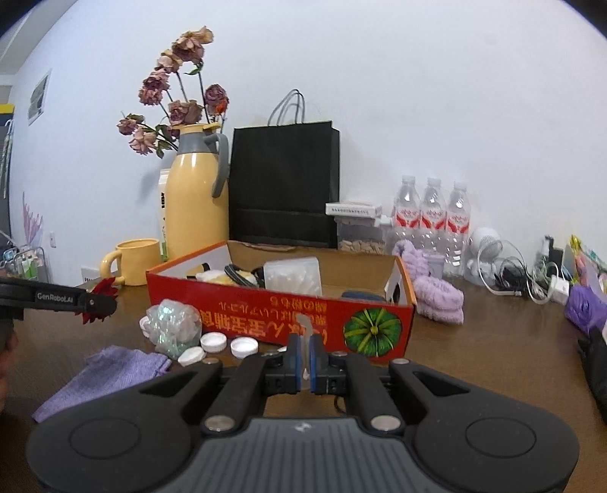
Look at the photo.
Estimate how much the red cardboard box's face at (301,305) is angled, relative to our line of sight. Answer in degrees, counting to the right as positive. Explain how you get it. Normal (right, down, forward): (-0.24, 0.23, -0.94)
Result: -16
